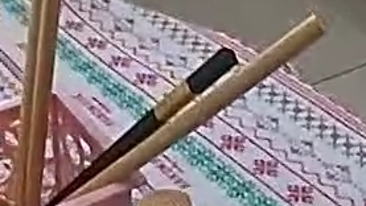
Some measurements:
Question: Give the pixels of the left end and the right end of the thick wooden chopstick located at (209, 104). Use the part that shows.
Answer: (96, 187) and (321, 20)

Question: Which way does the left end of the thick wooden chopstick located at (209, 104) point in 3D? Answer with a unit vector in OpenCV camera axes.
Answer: (-0.66, 0.51, 0.55)

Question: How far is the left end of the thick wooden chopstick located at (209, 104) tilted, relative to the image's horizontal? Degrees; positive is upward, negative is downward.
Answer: -37

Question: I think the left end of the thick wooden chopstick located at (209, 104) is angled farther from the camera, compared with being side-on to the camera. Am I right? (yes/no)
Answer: Yes.

